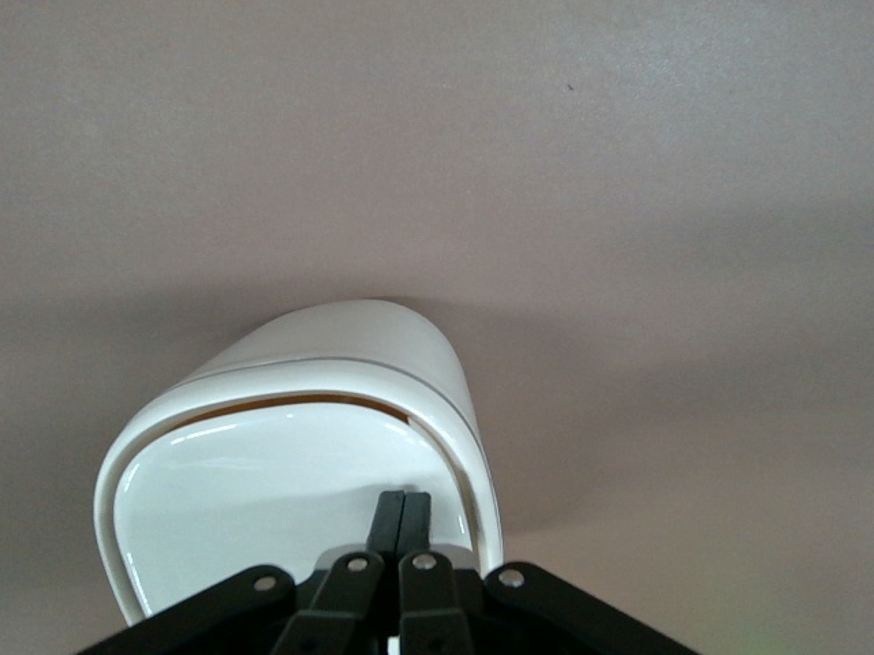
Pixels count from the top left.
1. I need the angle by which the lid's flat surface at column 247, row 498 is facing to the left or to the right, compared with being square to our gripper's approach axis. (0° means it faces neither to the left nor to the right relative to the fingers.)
0°
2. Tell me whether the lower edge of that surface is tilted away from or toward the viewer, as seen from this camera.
away
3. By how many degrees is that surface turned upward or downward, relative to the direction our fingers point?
10° down
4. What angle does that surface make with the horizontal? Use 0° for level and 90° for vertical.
2°
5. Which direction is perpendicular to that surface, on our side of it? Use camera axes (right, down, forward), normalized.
(-0.02, 0.30, -0.96)
